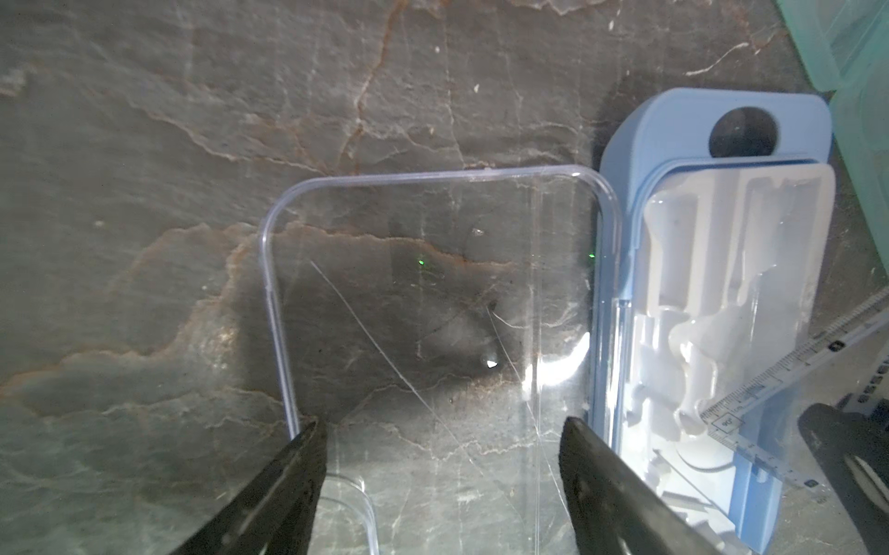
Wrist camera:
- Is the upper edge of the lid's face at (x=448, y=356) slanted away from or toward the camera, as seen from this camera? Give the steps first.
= Normal (right, down, forward): (0.29, 0.22, -0.93)
Result: toward the camera
